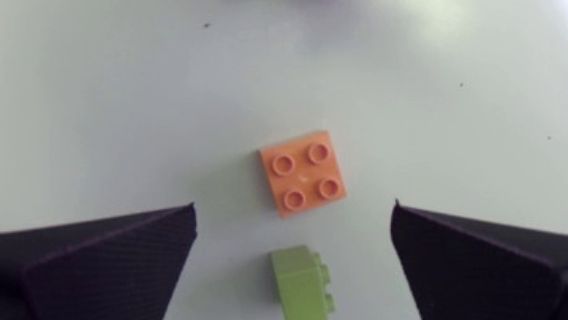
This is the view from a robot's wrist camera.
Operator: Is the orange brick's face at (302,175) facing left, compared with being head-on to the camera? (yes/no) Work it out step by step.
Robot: Normal (right, down, forward): x=0.13, y=0.01, z=-0.99
Result: no
